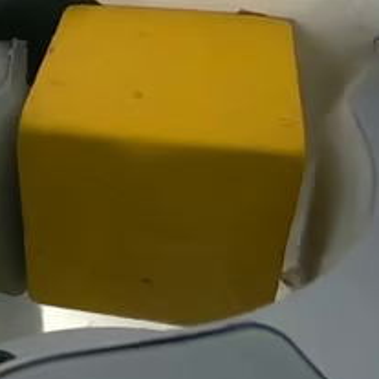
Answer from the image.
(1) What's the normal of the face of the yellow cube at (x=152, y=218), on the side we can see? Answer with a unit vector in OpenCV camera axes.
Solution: [-0.06, 0.58, -0.81]
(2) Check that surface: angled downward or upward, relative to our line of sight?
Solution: Downward
